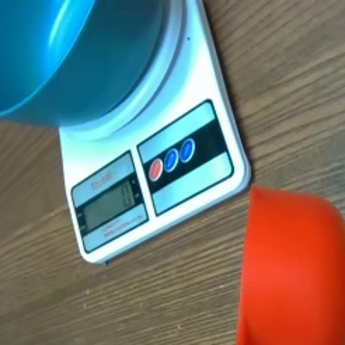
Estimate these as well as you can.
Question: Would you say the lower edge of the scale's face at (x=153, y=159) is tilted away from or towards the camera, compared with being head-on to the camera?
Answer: Towards

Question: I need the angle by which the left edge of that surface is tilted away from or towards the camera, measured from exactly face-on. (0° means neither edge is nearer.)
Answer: 42° away

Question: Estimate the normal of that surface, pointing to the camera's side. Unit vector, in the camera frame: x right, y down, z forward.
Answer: [-0.62, -0.19, -0.76]

